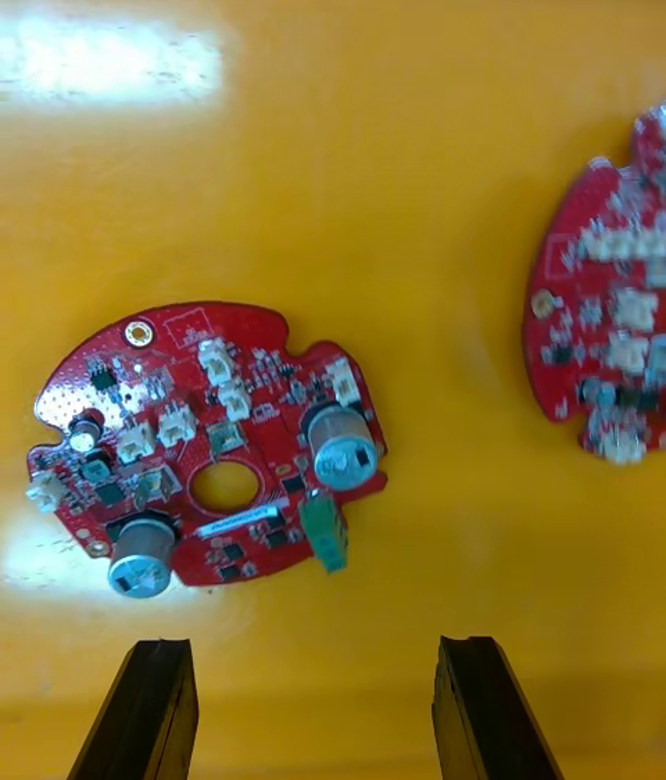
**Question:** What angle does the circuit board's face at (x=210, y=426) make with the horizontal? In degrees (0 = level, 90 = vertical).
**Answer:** 7 deg

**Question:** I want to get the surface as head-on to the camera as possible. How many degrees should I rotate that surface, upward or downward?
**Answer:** Turn it 31 deg up

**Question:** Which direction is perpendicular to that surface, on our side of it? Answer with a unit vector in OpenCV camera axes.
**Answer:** [0.14, 0.45, -0.88]

